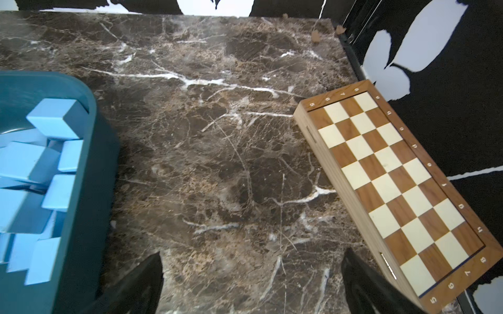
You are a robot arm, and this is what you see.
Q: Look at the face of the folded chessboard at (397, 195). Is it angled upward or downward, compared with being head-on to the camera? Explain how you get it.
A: Normal (right, down, forward): x=0.11, y=-0.39, z=-0.92
Result: Up
